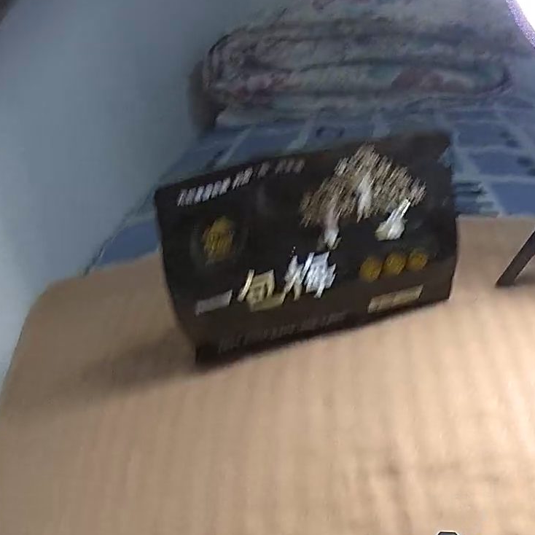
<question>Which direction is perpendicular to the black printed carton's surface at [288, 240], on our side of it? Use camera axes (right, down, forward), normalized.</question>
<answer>(0.02, 0.14, -0.99)</answer>
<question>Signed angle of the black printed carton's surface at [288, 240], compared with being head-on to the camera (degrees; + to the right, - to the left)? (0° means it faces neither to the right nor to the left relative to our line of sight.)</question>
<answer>3</answer>
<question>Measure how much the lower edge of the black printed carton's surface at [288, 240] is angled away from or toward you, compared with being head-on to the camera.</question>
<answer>away from me by 5 degrees</answer>
